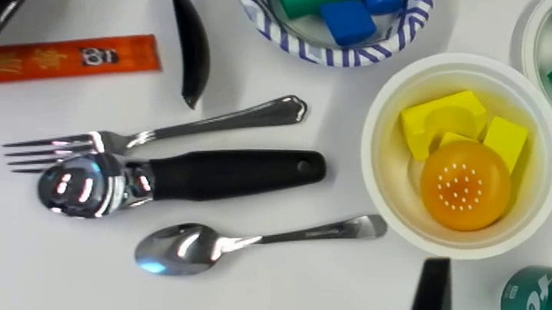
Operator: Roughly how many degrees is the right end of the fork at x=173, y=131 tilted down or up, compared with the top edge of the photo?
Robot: 9° up
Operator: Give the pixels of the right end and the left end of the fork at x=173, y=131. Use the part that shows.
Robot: x=307, y=108 and x=5, y=159
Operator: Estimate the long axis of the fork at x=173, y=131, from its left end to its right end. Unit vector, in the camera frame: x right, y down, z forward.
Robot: x=0.98, y=-0.21, z=-0.04
